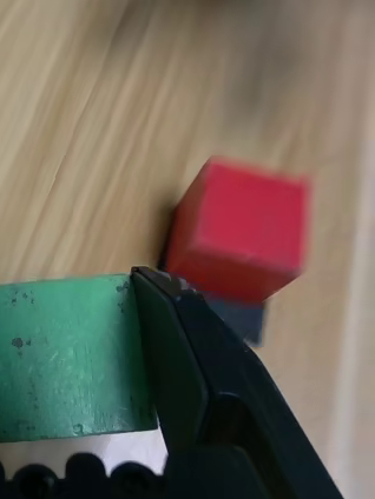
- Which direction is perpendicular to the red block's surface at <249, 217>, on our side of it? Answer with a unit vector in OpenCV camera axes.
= (0.32, -0.42, -0.85)
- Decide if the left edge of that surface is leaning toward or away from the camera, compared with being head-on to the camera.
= Toward.
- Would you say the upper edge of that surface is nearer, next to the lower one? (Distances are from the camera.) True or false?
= False.
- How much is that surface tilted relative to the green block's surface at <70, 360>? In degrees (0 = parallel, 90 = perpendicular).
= 5°.
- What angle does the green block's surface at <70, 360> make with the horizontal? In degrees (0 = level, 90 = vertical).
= 6°.
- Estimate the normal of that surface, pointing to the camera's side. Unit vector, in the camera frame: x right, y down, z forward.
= (0.33, -0.34, -0.88)
